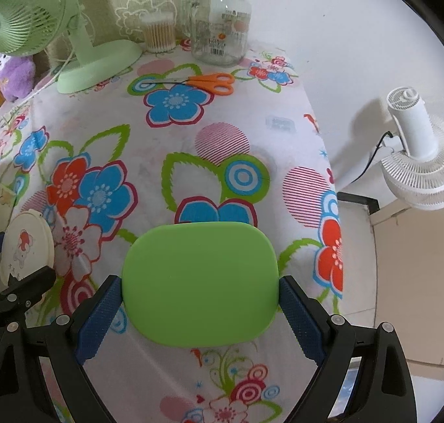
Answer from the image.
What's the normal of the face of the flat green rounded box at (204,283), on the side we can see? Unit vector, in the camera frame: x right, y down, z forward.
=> x=0.10, y=-0.28, z=-0.95
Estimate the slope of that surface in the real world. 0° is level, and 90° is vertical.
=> 3°.
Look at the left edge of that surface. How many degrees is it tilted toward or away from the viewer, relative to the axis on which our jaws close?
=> 0°.
